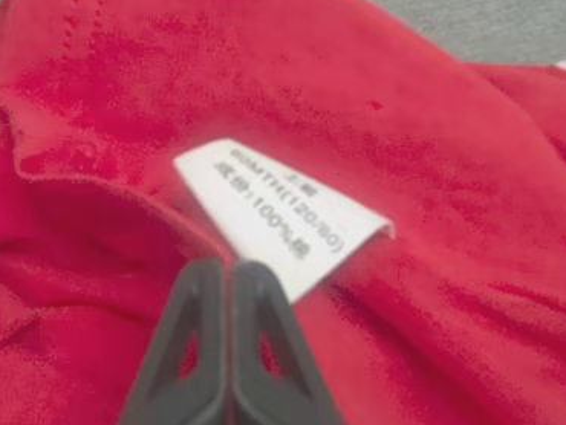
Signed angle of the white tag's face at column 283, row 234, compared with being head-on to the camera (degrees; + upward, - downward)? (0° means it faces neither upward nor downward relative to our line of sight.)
50
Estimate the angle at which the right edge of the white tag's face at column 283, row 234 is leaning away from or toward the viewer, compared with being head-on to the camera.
11 degrees away
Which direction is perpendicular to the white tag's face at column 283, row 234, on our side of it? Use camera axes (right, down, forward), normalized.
x=0.12, y=-0.78, z=-0.61
